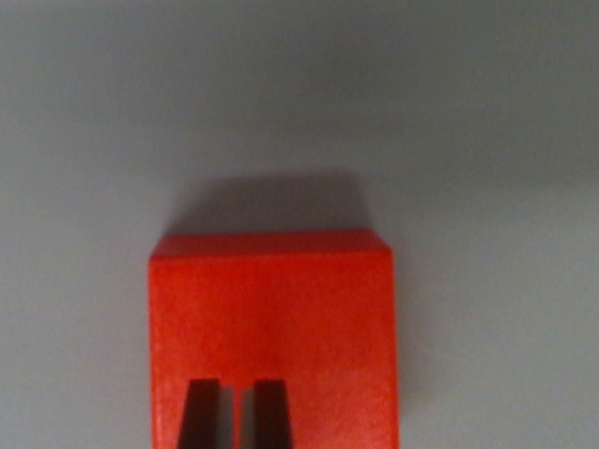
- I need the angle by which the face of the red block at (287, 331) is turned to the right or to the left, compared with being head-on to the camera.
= 4 deg right
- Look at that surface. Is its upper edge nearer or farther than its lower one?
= nearer
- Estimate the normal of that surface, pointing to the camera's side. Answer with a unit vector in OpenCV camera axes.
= [0.08, 0.13, -0.99]
